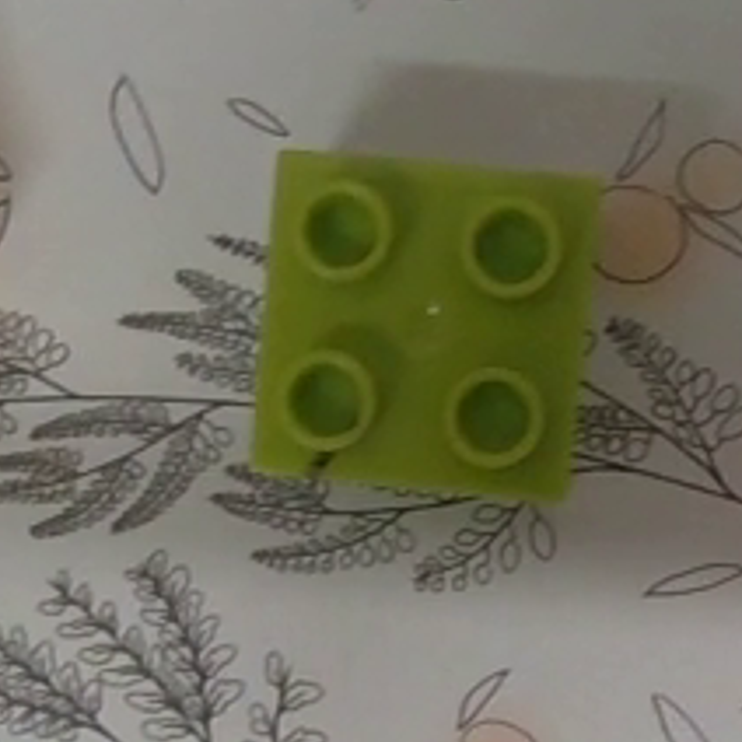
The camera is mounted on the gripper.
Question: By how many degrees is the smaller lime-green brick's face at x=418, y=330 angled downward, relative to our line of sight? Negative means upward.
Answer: -3

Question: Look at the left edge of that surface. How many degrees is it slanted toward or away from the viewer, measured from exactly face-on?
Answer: 6° away from the viewer

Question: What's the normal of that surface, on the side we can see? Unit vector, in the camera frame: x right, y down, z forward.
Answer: [-0.13, -0.03, -0.99]

